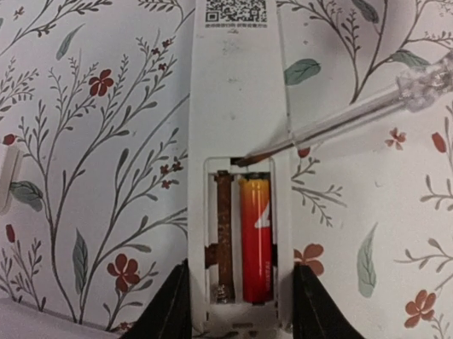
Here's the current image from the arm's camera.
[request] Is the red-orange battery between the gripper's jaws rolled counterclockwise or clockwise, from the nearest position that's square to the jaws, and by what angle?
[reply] 2 degrees CCW.
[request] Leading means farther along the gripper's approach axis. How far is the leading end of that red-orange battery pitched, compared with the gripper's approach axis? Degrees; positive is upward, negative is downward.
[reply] 50
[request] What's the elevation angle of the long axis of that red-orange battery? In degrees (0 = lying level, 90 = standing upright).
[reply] 2 degrees.
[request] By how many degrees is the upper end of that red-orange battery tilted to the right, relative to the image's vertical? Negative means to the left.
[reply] -2
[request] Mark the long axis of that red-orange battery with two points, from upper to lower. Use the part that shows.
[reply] [253, 174] and [258, 302]
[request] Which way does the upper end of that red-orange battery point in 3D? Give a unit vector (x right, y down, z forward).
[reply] x=-0.02, y=-0.99, z=0.13
